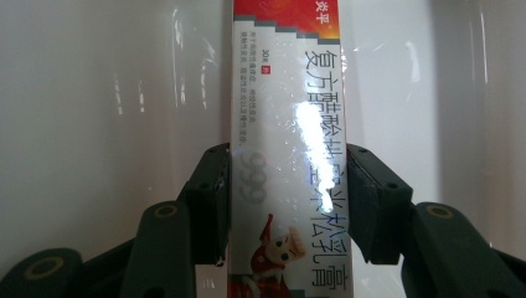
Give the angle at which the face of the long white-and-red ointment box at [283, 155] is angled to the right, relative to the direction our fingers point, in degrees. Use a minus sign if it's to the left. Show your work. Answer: Normal (right, down, forward): x=0.00, y=-0.16, z=-0.99
Fingers: x=-0.01, y=-0.31, z=0.95
Result: -1
